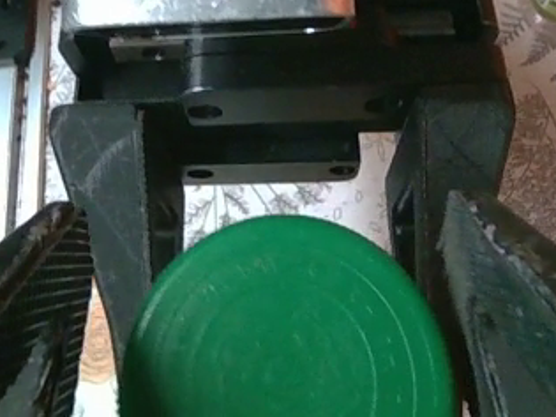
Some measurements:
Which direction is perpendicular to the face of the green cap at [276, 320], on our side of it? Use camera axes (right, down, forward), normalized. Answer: x=0.00, y=-0.16, z=-0.99
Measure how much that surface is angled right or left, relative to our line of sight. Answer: 0 deg
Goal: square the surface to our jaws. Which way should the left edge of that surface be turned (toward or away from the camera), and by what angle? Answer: Turn it toward the camera by 1 deg
